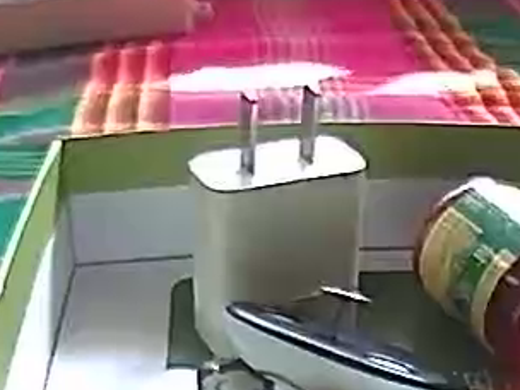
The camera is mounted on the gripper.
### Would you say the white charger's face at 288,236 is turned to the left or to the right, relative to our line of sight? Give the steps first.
Normal (right, down, forward): [0.36, 0.31, -0.88]
Result: right

